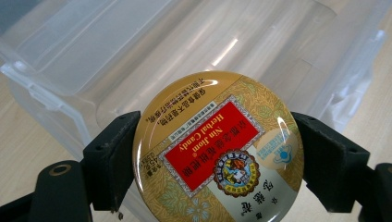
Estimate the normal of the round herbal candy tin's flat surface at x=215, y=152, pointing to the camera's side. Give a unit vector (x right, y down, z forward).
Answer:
(0.01, -0.21, -0.98)
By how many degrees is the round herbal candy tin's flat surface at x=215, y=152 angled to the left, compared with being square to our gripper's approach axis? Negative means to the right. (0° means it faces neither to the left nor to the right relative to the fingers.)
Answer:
-1
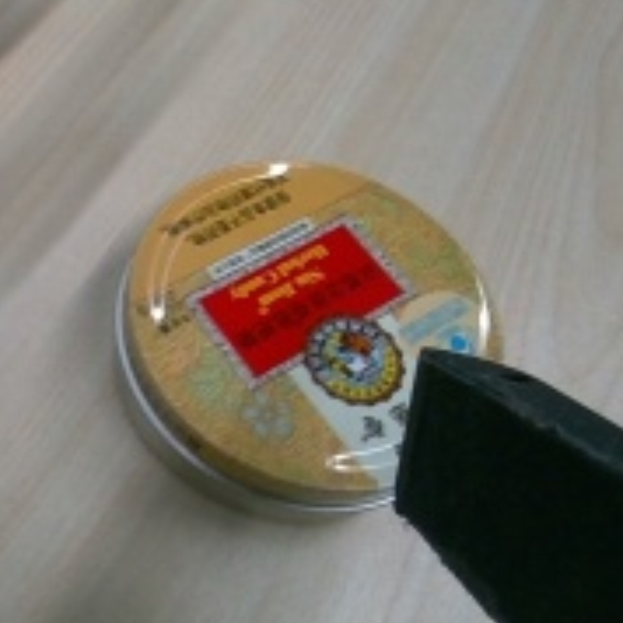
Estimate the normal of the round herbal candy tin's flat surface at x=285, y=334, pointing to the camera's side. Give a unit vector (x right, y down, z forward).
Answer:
(0.33, -0.48, -0.82)
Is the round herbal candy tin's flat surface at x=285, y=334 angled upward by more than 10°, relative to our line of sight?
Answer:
Yes
